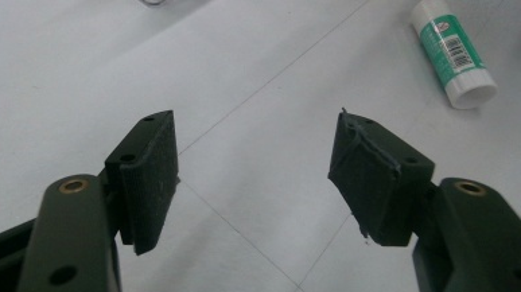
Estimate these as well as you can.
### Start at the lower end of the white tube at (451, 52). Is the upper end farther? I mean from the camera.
Yes.

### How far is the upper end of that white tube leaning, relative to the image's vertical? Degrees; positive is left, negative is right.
28

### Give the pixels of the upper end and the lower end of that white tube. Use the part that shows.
(422, 0) and (479, 104)

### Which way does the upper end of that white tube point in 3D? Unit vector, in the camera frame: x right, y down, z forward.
x=-0.05, y=-0.85, z=0.53

